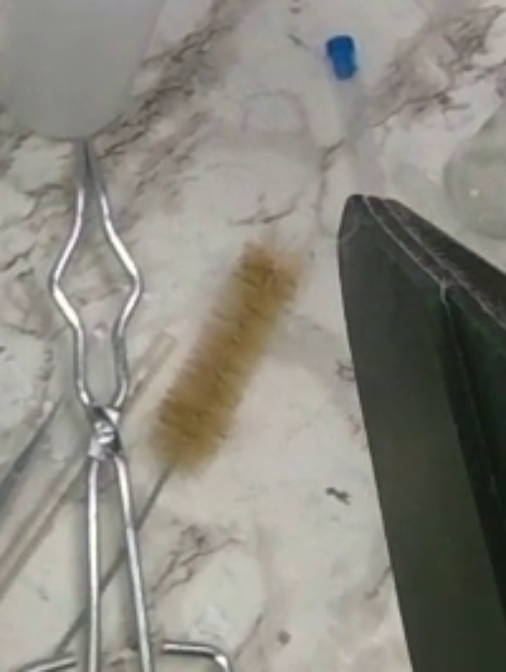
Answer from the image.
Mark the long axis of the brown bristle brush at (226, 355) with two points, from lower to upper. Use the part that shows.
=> (171, 467) and (279, 247)
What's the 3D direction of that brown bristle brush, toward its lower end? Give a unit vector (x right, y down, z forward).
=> x=-0.41, y=0.83, z=-0.39
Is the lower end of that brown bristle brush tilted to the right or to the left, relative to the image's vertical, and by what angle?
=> left by 26°
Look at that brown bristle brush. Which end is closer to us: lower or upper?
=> lower
